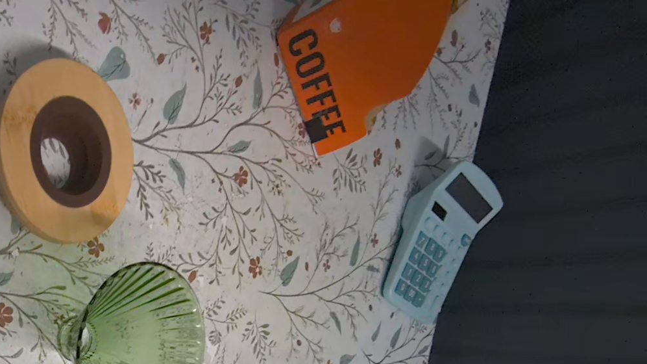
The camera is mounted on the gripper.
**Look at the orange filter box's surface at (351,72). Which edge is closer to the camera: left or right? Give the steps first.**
Normal (right, down, forward): [-0.36, 0.56, -0.74]
Result: The right edge.

